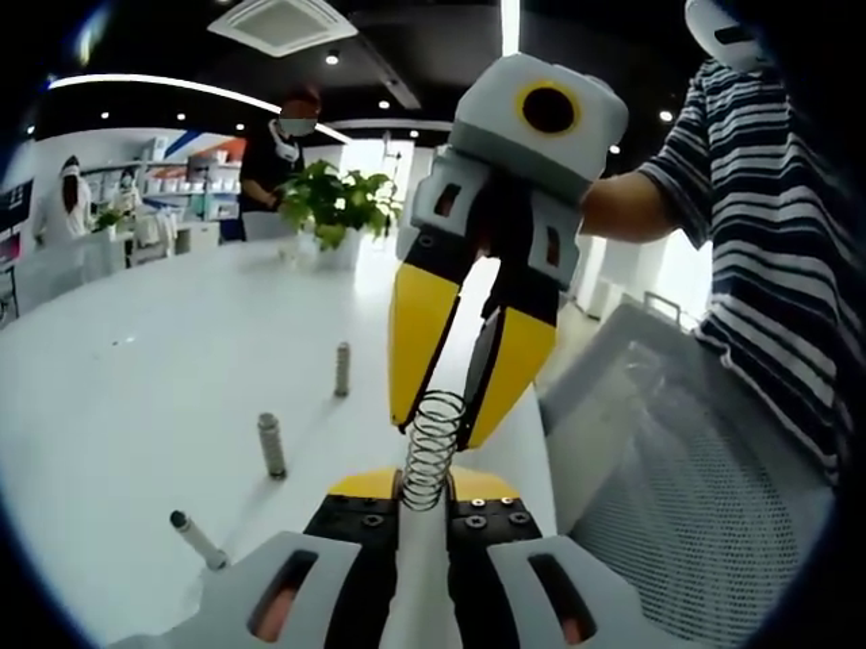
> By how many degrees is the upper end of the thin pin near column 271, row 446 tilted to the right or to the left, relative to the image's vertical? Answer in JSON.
{"direction": "left", "degrees": 11}
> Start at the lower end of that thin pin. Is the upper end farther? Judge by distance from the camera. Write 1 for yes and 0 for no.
0
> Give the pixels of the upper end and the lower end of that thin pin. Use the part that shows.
column 265, row 412 and column 279, row 479
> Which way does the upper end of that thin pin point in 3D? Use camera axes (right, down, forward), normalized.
[0.21, -0.92, -0.34]
